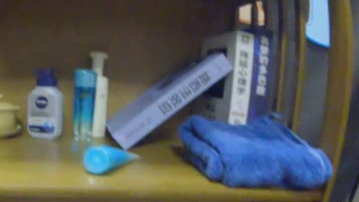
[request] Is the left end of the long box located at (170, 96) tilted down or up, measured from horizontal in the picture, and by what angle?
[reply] Down by 34 degrees
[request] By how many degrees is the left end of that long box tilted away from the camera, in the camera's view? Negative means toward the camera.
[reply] -6
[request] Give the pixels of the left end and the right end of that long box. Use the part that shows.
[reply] (111, 138) and (230, 56)
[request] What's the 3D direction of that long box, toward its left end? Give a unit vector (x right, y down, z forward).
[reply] (-0.78, 0.62, -0.11)
